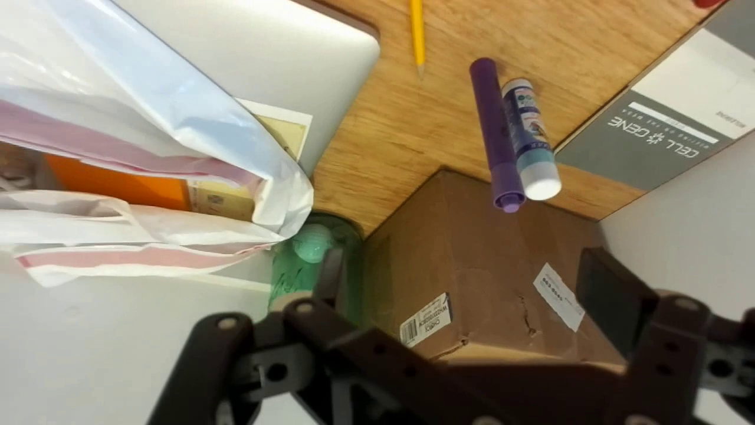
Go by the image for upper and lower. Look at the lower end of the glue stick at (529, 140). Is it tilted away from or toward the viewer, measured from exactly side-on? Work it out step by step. Ends: lower (546, 199); upper (512, 80)
Axis, upper to lower (right, down, forward): (0.05, 0.86, -0.50)
Result: Toward
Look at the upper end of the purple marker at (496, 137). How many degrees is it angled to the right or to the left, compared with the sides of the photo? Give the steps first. Ends: upper (480, 58); lower (512, 212)
Result: Left by 12°
